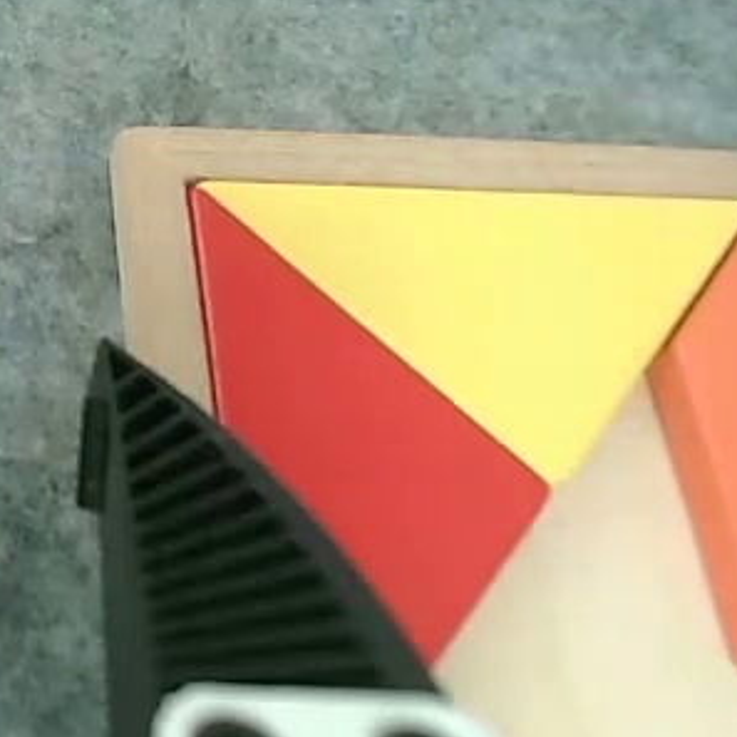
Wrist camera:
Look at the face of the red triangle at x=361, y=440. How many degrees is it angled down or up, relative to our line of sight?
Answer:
20 degrees up
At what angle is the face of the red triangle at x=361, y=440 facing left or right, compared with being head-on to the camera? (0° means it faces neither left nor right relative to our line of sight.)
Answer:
25 degrees right
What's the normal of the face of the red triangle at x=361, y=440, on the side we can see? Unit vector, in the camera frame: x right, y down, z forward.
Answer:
(0.40, -0.37, -0.84)
